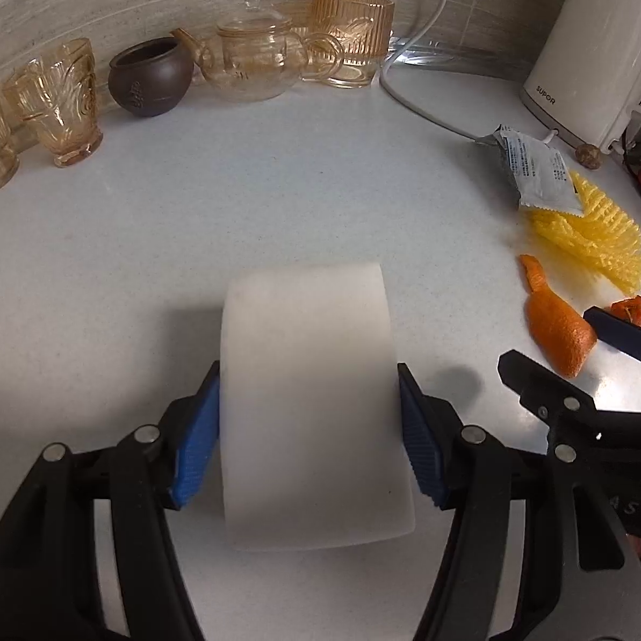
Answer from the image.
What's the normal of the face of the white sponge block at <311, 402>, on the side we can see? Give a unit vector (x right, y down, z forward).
x=0.02, y=-0.37, z=-0.93

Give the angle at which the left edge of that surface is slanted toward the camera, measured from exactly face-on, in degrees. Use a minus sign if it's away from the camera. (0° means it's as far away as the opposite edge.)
0

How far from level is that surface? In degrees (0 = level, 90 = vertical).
4 degrees.

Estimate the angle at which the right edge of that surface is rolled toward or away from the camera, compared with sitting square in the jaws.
2 degrees toward.

